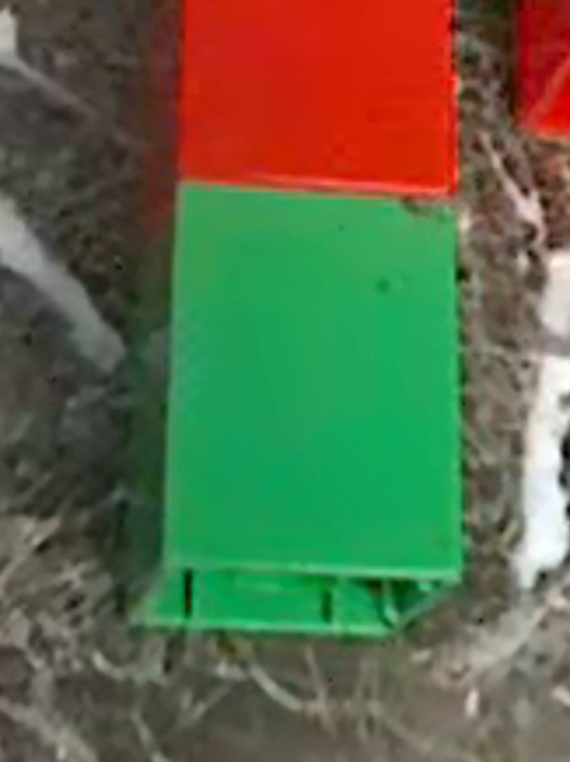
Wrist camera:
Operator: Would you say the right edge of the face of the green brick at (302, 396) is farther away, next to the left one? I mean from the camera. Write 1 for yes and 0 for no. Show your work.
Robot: Normal (right, down, forward): (0.18, -0.25, -0.95)
Result: 1
